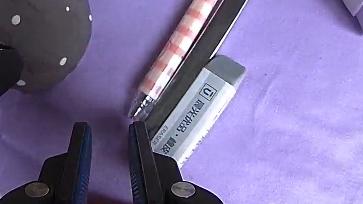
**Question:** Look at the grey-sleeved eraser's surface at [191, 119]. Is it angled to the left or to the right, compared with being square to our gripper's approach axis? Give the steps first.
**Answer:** Normal (right, down, forward): [-0.15, -0.19, -0.97]
Fingers: [-0.21, -0.41, 0.89]
Result: left

